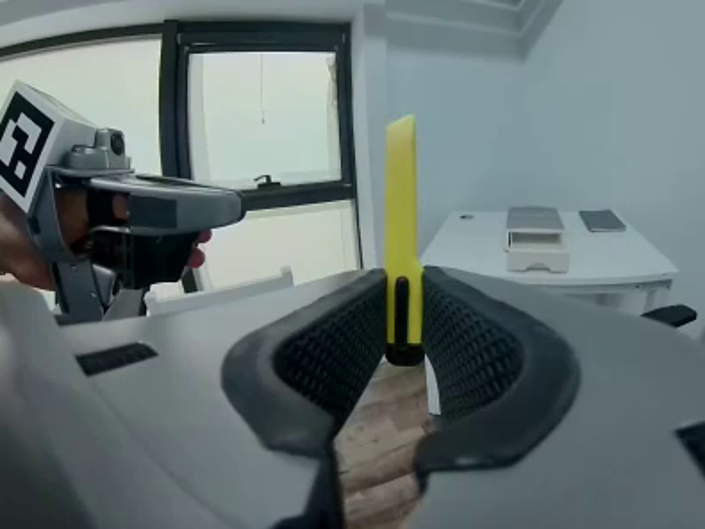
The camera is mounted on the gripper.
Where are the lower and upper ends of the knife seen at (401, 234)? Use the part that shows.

(404, 365) and (400, 115)

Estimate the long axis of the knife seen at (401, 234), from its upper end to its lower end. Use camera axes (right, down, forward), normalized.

x=0.00, y=0.99, z=0.11

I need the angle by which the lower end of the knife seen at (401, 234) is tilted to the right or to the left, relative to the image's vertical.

1 degree right

